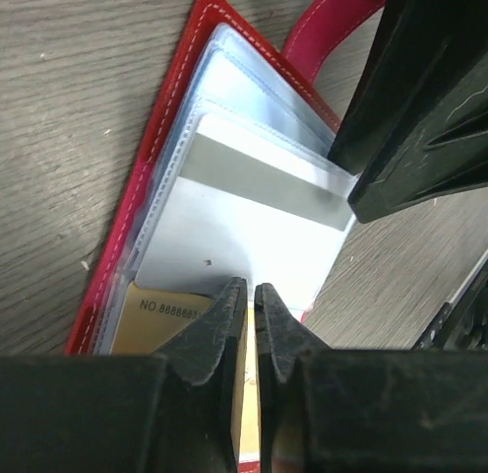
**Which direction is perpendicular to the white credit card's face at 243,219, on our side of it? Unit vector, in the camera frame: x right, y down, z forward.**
x=0.63, y=0.21, z=-0.75

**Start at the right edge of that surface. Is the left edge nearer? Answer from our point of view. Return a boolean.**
True

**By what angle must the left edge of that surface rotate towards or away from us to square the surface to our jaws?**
Turn it away from us by 40 degrees

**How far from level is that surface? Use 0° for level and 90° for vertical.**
7 degrees

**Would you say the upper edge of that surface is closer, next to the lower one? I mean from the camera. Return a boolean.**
True

